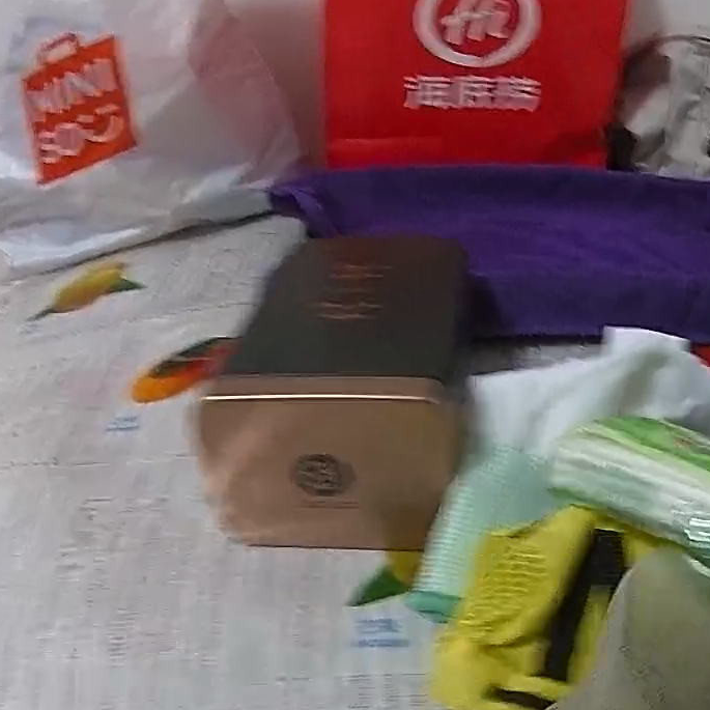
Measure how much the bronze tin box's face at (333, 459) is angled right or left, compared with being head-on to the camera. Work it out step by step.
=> Normal (right, down, forward): [-0.15, 0.48, -0.86]
Result: Left by 12 deg
